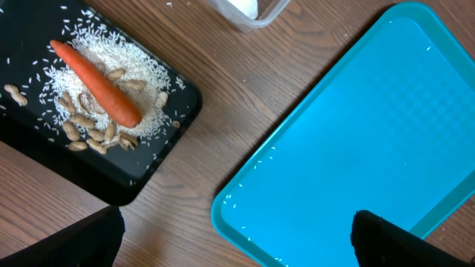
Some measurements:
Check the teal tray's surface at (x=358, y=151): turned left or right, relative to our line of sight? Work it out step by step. Normal (right, down, forward): x=0.08, y=0.21, z=-0.98
Result: Right
